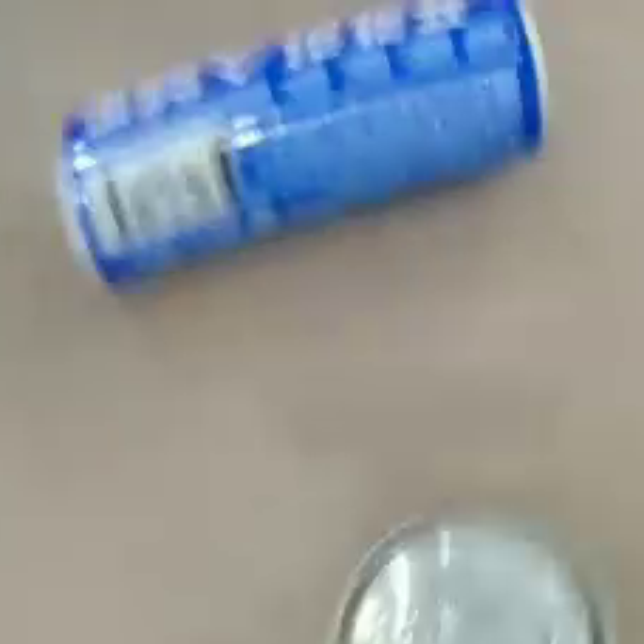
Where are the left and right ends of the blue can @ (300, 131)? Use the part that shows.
(63, 217) and (544, 71)
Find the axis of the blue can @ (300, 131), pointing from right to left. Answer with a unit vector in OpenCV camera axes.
(-0.96, 0.29, 0.04)
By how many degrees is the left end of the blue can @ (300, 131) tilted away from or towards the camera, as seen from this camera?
away from the camera by 1 degree
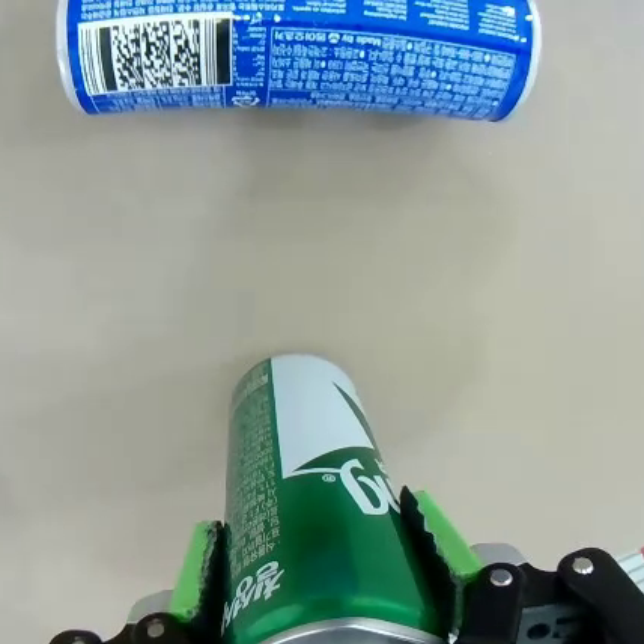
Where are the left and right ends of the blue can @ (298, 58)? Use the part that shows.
(59, 77) and (537, 80)
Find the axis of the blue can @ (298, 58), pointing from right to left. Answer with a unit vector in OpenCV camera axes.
(-1.00, 0.01, -0.09)
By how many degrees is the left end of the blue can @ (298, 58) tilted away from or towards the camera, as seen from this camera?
towards the camera by 3 degrees
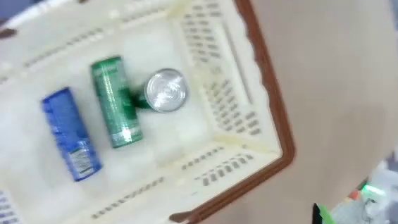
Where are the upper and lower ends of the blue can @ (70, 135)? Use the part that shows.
(53, 93) and (89, 176)
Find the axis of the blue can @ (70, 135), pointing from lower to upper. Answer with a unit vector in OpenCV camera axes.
(-0.36, -0.93, -0.11)
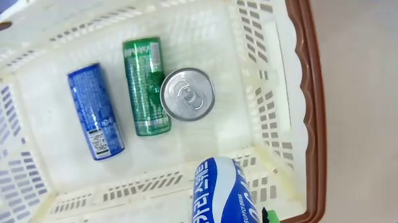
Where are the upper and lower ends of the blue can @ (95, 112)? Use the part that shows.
(85, 66) and (108, 158)
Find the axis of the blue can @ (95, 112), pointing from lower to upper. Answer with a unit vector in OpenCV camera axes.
(-0.18, -0.97, -0.15)
